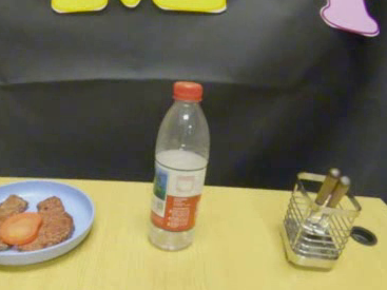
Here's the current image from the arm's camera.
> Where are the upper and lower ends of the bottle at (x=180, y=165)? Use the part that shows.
(x=187, y=81) and (x=168, y=250)
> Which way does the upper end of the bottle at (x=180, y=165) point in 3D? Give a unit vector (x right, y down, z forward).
(0.11, -0.98, -0.18)
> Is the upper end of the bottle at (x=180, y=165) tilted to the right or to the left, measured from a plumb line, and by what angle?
1 degree right
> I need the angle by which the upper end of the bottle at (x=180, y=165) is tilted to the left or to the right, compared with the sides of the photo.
6 degrees right
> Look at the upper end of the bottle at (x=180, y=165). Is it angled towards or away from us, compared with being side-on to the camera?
towards
